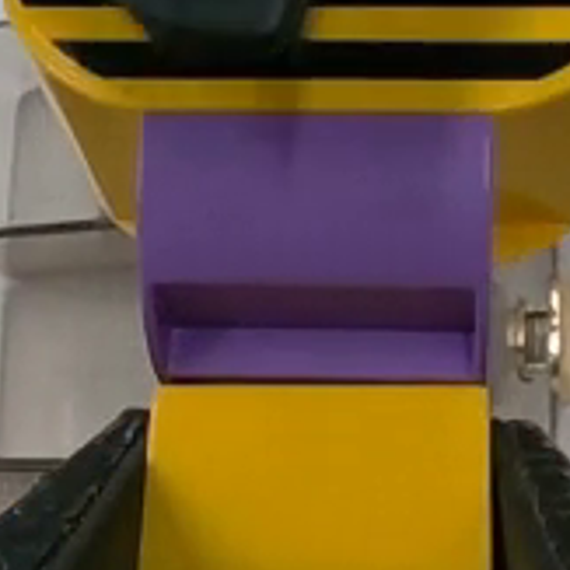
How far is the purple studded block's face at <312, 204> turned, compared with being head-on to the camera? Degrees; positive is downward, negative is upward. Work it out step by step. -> Normal (right, down, forward): (-0.15, -0.04, -0.99)
Result: -5
